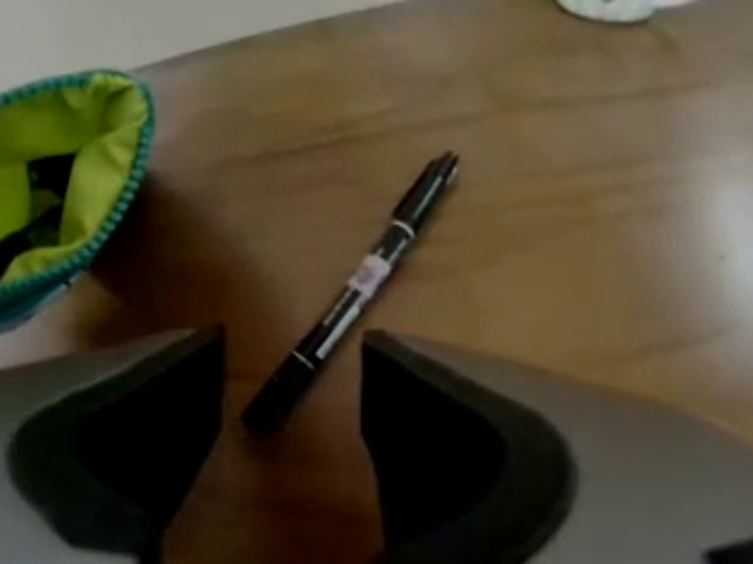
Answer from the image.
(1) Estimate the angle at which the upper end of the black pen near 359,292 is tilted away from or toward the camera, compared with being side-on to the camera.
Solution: 21 degrees away from the camera
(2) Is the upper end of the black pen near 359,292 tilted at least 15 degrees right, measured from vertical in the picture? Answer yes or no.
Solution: Yes
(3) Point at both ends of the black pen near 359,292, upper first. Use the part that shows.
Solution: 450,153 and 251,430
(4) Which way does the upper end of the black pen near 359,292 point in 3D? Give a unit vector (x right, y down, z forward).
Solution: x=0.53, y=-0.77, z=0.34
